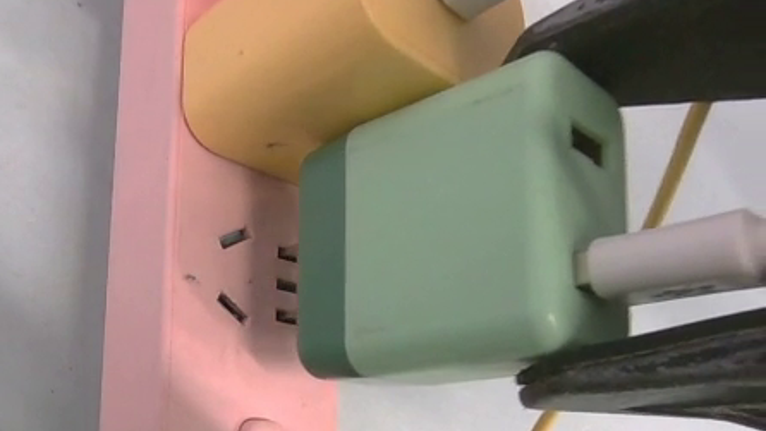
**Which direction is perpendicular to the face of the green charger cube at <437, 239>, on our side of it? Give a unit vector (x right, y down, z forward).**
x=-0.62, y=-0.25, z=-0.74

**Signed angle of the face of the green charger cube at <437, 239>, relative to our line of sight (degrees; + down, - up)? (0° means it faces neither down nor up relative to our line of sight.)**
-16

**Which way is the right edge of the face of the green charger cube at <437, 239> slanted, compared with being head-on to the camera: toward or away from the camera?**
toward the camera

